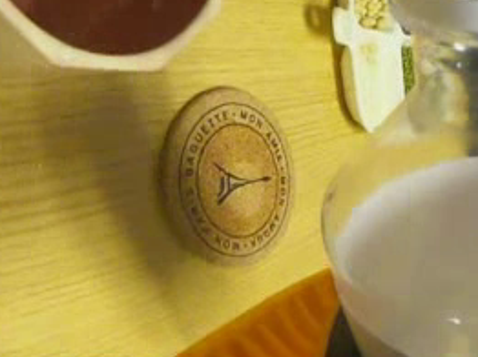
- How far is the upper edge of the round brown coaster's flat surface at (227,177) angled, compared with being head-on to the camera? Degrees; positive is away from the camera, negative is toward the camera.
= 5
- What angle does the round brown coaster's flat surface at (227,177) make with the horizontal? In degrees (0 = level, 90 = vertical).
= 2 degrees
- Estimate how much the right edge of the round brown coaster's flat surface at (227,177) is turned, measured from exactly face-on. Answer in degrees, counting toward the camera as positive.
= -45
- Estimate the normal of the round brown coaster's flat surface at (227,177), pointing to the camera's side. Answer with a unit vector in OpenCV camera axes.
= x=0.71, y=-0.06, z=-0.70
